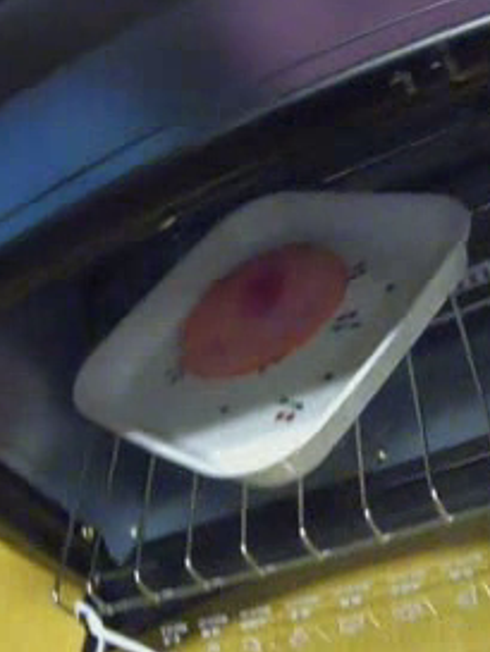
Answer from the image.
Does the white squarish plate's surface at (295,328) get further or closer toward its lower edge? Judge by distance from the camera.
Closer

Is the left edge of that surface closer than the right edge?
No

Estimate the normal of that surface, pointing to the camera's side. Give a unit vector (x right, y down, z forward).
(-0.52, -0.63, -0.58)

